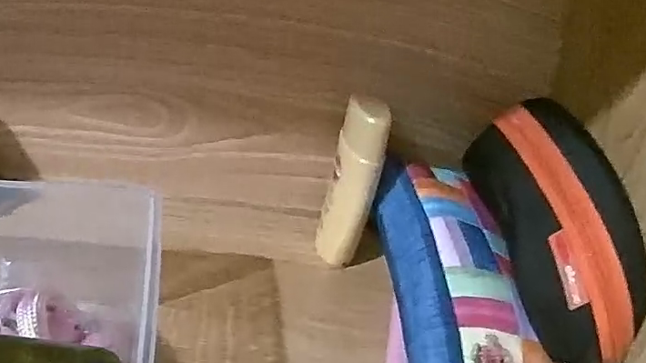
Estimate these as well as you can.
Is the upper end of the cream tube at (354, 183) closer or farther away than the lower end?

closer

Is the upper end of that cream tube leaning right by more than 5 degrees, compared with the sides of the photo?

yes

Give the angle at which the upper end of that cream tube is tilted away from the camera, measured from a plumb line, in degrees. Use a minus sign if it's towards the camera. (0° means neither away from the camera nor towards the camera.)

0

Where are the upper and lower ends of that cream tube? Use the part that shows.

(372, 98) and (330, 267)

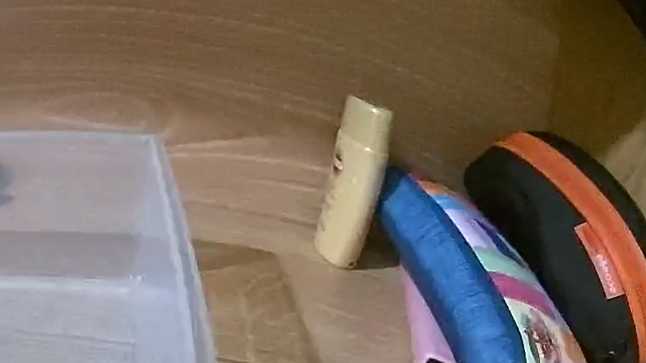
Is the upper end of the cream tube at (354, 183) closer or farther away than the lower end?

closer

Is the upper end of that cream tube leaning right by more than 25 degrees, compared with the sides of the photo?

no

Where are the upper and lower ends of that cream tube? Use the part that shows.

(372, 103) and (332, 263)

